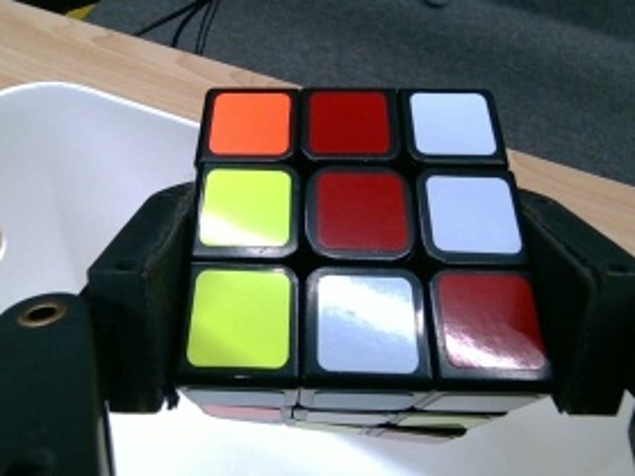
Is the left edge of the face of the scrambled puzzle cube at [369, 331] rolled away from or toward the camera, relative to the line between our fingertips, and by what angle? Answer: 1° away.
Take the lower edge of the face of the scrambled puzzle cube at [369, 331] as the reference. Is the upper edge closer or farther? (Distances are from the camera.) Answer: Farther.
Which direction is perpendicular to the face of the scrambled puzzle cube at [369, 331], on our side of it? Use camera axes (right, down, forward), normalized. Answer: (0.01, -0.43, -0.90)
